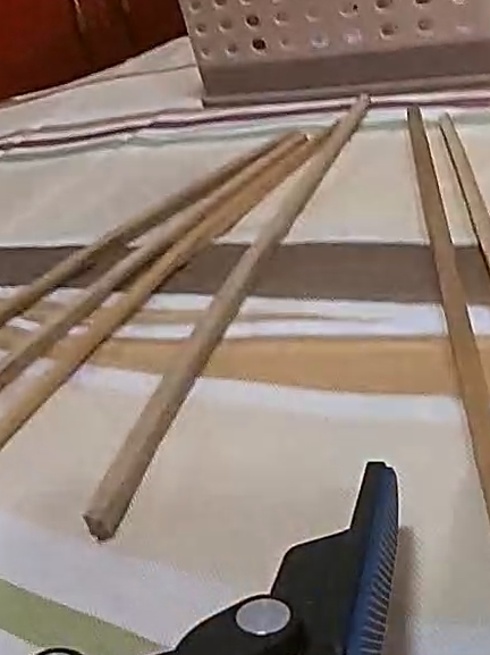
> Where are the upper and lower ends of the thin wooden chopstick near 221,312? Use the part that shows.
368,98 and 91,534
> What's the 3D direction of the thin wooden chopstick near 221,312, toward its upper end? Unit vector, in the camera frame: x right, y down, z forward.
x=0.39, y=-0.65, z=0.66
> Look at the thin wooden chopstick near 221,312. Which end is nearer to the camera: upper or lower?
the lower end
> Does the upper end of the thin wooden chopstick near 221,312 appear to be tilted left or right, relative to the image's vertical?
right
